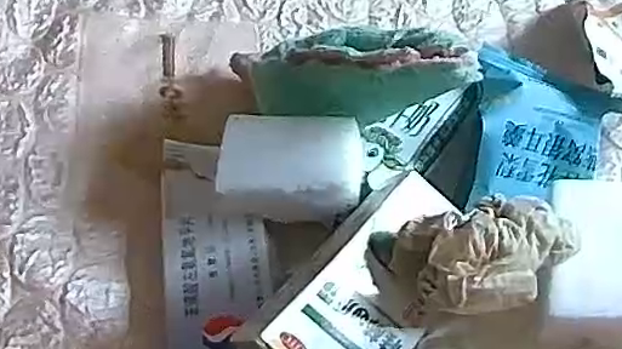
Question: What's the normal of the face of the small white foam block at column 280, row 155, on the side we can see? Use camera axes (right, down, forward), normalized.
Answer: x=-0.08, y=-0.33, z=-0.94

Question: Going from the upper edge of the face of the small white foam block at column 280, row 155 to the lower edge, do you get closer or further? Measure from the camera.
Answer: closer

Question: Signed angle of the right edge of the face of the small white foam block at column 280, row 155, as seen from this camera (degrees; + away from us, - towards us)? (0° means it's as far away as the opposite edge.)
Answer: -7

